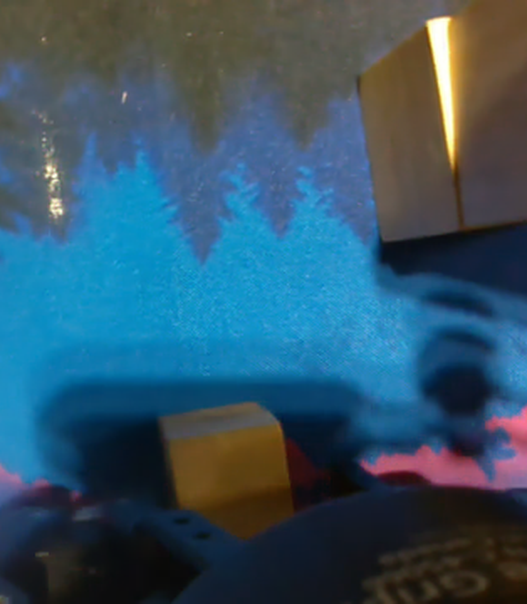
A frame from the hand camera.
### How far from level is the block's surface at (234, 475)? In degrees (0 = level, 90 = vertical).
2 degrees.

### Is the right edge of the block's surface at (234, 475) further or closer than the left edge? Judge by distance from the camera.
Further.

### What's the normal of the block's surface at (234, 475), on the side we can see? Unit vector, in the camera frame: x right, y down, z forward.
x=0.23, y=0.01, z=-0.97

